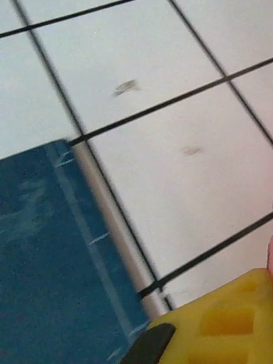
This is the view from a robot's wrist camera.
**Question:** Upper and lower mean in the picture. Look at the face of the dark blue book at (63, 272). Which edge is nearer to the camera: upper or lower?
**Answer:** Lower.

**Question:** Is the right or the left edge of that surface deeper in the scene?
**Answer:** Left.

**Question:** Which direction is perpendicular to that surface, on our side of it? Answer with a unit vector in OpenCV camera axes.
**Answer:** [-0.18, -0.41, -0.90]

